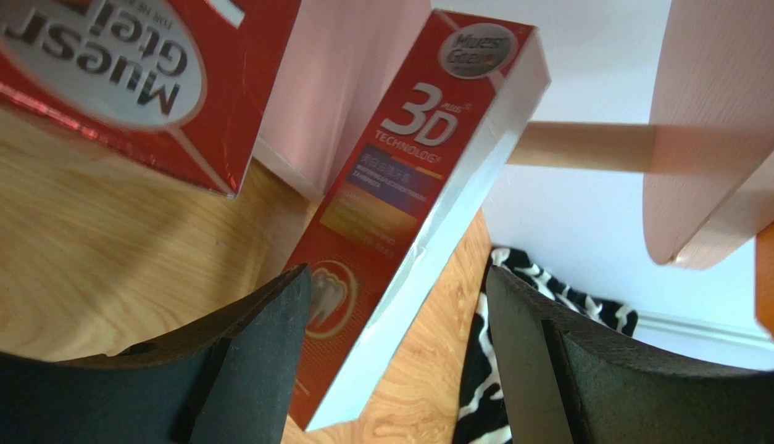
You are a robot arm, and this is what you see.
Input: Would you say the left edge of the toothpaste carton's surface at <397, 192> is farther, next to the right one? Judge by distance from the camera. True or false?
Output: True
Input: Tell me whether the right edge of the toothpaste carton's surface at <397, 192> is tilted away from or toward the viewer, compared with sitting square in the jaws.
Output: Toward
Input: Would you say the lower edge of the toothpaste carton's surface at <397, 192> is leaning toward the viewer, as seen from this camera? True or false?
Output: True
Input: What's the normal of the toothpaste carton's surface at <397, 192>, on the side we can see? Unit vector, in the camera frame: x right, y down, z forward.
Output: x=-0.42, y=-0.22, z=-0.88
